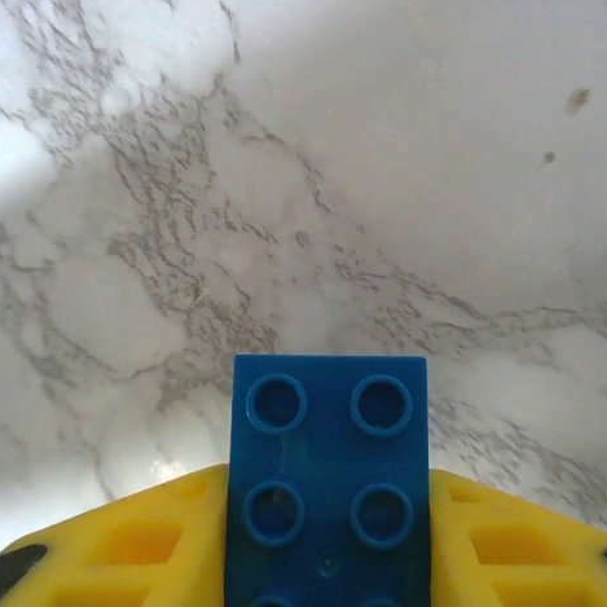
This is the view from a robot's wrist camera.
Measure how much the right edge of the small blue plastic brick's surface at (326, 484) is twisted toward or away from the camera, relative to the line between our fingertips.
3 deg toward
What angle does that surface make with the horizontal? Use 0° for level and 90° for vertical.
4 deg
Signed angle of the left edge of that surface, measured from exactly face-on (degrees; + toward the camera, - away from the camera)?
-3
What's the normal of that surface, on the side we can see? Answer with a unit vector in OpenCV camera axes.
(-0.10, -0.16, -0.98)
